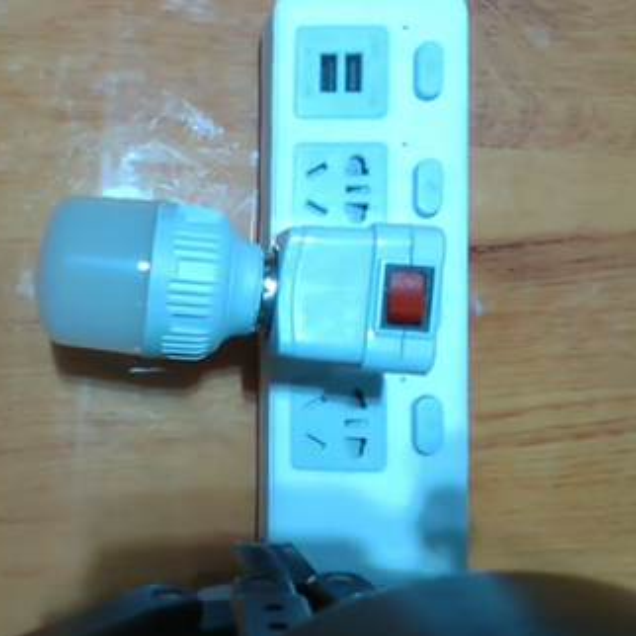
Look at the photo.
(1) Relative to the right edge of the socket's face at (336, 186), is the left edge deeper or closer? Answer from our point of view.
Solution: Closer
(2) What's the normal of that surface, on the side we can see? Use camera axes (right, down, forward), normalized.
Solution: [0.18, -0.06, -0.98]
